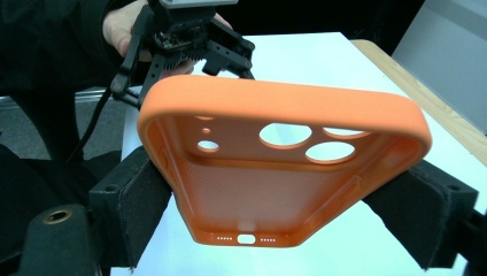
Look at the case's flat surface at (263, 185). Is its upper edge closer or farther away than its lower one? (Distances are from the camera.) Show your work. Normal (right, down, forward): x=-0.04, y=0.81, z=-0.58
Result: closer
